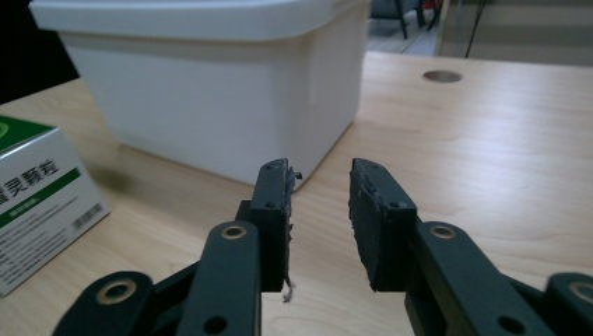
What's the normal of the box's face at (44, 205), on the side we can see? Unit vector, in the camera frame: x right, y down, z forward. [0.92, 0.23, -0.31]
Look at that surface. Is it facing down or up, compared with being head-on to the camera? down
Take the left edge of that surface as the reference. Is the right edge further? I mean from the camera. yes
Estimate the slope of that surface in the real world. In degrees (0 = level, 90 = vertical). 86 degrees
